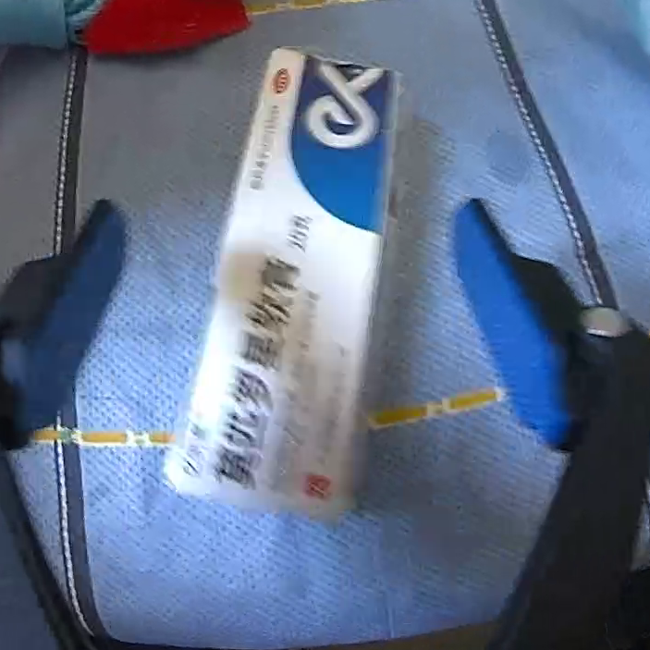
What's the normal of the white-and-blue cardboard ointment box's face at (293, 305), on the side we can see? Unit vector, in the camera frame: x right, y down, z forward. x=0.06, y=-0.19, z=-0.98
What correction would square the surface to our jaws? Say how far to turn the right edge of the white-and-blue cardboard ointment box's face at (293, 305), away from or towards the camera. turn it away from the camera by 1°
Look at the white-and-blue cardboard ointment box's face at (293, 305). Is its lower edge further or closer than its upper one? closer
